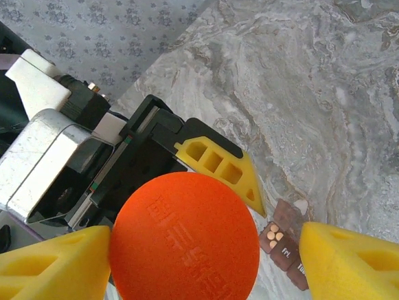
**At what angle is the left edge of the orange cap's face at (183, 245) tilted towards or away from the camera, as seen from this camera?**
away from the camera by 6 degrees

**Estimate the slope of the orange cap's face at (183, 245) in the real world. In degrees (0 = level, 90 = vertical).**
31 degrees

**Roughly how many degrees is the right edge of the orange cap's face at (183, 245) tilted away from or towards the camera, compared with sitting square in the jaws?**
towards the camera by 2 degrees

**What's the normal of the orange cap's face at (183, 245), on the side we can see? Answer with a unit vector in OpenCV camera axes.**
(-0.05, -0.21, -0.98)

